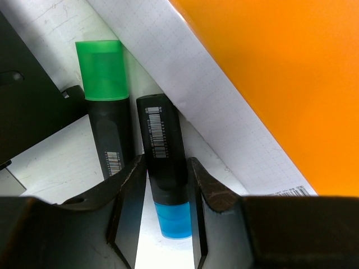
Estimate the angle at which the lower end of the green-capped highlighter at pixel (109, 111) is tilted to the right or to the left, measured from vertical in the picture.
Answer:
right by 10°
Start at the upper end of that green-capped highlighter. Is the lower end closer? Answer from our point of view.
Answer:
nope
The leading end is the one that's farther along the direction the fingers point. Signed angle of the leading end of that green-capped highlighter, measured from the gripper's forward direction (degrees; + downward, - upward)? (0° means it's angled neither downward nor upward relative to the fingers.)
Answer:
-59
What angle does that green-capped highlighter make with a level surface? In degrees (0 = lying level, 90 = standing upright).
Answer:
6°
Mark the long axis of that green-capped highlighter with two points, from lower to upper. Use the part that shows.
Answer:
(120, 176) and (97, 40)
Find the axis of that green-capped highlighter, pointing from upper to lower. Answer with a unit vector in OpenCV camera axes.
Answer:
x=0.06, y=0.94, z=0.33
